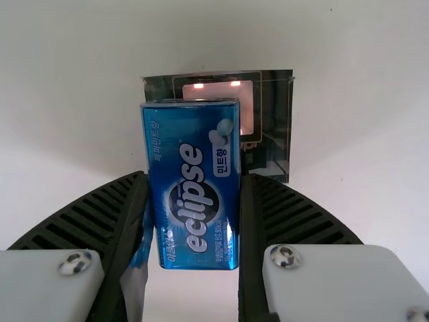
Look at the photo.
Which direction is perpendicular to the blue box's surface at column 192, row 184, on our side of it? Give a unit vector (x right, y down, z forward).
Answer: [-0.06, 0.31, -0.95]
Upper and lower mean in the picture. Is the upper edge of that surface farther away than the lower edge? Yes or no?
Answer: no
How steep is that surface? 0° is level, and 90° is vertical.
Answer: 5°
